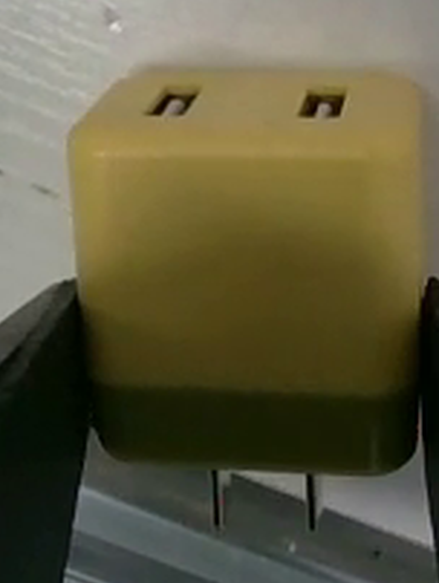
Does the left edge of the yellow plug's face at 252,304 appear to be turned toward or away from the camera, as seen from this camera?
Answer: away
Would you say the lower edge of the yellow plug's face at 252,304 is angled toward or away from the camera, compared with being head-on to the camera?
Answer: away
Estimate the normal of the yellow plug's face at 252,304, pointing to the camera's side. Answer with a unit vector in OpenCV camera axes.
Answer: (-0.17, 0.42, -0.89)
